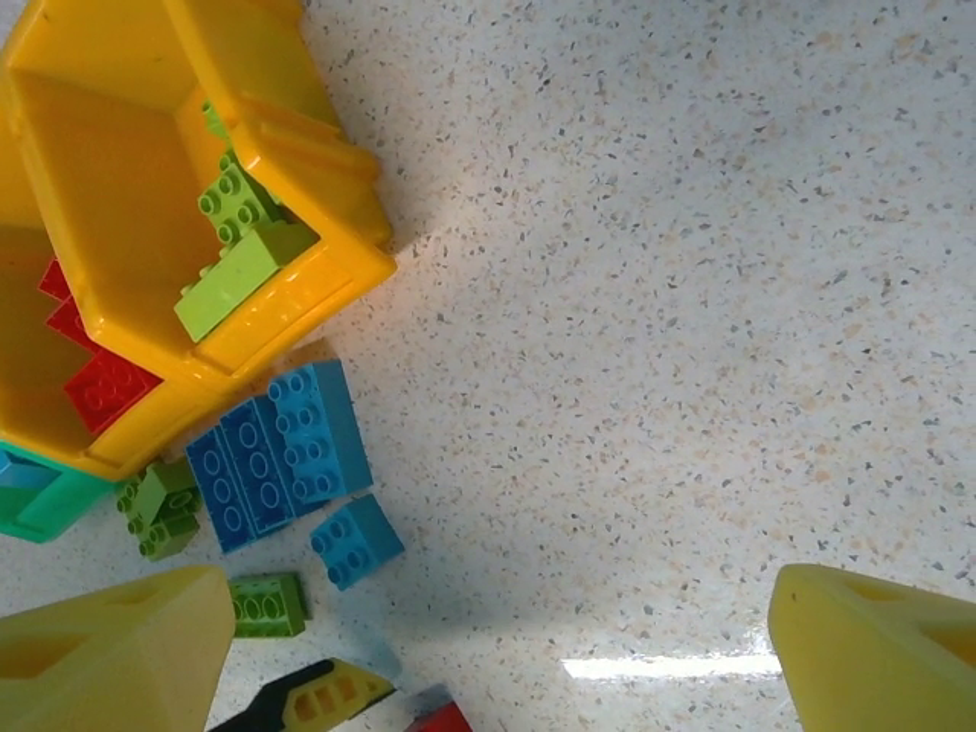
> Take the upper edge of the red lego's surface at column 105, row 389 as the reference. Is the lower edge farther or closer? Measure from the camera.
Farther.
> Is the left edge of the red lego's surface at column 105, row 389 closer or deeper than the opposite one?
Deeper.
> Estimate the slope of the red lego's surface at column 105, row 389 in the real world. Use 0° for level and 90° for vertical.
10°.
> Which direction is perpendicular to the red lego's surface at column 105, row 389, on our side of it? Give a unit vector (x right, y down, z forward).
[-0.42, 0.23, -0.88]
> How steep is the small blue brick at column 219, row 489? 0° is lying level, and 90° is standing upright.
1°.
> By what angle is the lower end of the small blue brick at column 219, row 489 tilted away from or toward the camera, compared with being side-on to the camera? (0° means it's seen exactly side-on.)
5° toward.
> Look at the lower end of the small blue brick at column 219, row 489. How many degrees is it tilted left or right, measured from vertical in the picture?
21° right.
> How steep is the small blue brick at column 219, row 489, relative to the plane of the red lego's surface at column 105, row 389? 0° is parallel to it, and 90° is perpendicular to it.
8°.
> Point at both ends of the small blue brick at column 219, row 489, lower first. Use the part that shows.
column 241, row 546 and column 198, row 433
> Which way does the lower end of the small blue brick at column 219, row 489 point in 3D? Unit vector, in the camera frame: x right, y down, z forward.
[0.39, 0.91, -0.10]
